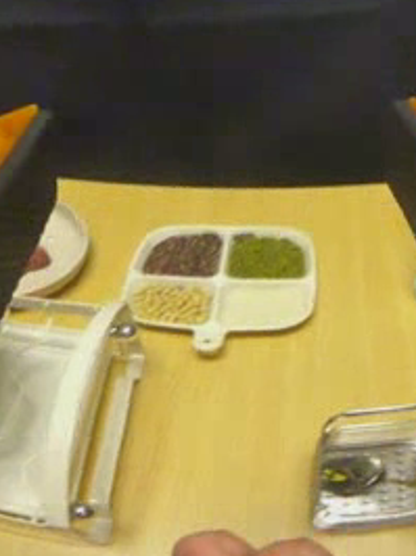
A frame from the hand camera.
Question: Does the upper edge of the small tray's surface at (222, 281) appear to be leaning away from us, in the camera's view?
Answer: Yep

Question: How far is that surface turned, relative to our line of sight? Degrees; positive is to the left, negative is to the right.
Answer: 3

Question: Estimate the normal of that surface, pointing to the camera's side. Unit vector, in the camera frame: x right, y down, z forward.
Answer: [-0.05, -0.70, -0.71]

